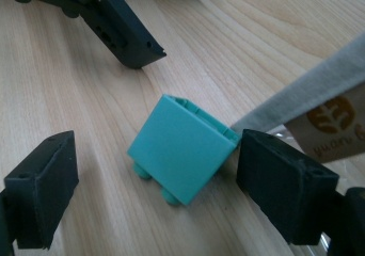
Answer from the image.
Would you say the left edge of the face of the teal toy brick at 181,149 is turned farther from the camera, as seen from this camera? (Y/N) Y
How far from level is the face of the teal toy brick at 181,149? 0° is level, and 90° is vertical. 40 degrees
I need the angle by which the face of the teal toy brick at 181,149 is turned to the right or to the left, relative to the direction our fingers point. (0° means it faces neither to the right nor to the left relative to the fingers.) to the left by 29 degrees
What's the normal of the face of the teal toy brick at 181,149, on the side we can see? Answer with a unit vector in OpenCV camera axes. x=-0.29, y=-0.01, z=-0.96
